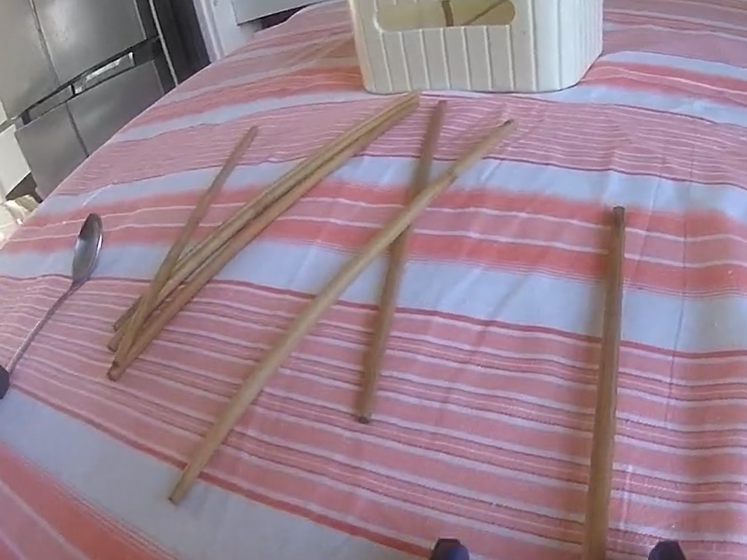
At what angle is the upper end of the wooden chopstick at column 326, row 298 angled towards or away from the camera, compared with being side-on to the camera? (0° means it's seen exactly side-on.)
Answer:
Away from the camera by 31 deg
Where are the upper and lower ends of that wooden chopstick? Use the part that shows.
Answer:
column 512, row 121 and column 170, row 500
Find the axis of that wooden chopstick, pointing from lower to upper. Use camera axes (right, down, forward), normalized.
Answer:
(0.59, -0.64, 0.49)
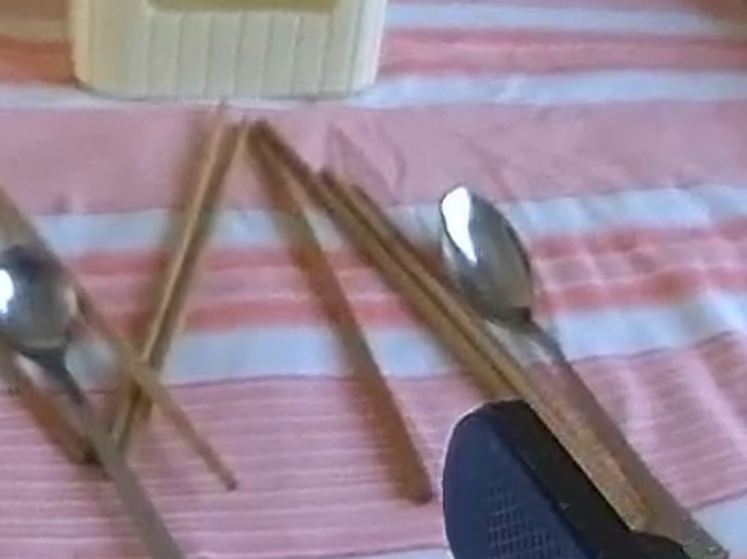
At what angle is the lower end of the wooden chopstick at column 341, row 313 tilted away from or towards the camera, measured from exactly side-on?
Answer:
Towards the camera by 46 deg
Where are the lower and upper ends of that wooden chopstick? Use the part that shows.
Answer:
column 424, row 505 and column 253, row 123
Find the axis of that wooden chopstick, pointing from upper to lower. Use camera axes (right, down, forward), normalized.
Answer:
(0.32, 0.62, -0.71)
